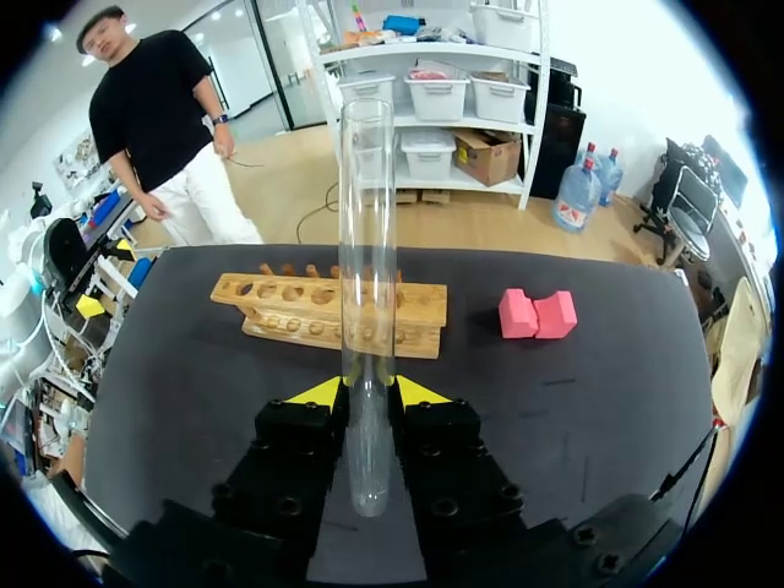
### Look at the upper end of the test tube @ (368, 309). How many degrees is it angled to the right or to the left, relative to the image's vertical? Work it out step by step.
Ends: upper (368, 99); lower (372, 516)
Result: 0°.

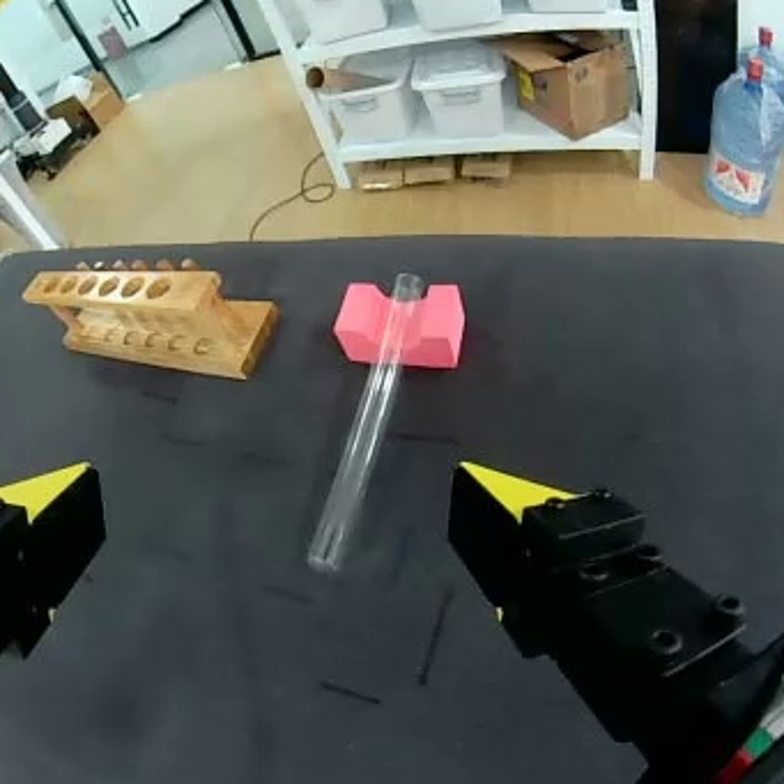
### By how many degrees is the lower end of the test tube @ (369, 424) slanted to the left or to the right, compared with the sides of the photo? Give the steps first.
Ends: lower (320, 571); upper (411, 274)
Result: 17° to the left.

